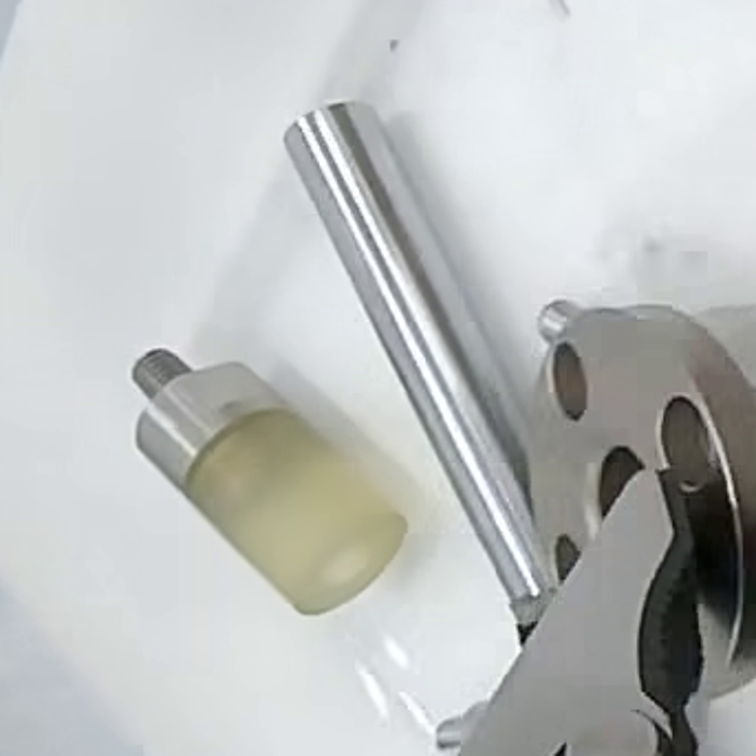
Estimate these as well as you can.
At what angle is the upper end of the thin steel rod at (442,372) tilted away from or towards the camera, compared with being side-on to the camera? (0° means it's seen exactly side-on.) 12 deg away
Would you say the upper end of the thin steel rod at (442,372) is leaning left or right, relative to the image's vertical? left
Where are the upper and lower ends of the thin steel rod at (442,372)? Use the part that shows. (321,107) and (551,614)
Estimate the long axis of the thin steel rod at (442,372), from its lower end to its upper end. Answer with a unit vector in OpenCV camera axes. x=-0.37, y=-0.90, z=0.22
